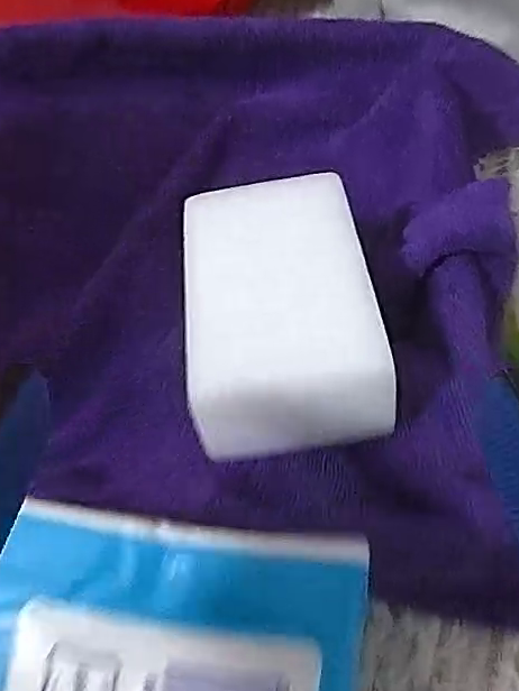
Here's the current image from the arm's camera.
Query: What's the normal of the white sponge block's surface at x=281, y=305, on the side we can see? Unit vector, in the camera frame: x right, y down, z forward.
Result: x=-0.23, y=-0.51, z=-0.83
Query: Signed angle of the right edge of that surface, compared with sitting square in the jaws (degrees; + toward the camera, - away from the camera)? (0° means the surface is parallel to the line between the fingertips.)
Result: 13
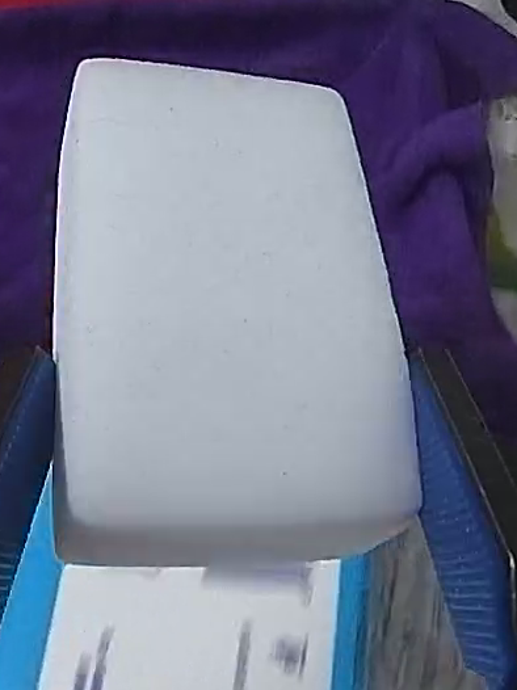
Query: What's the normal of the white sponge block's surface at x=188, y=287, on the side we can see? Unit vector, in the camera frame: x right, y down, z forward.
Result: x=0.15, y=-0.48, z=-0.87
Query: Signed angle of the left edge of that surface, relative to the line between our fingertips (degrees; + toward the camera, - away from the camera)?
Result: 7
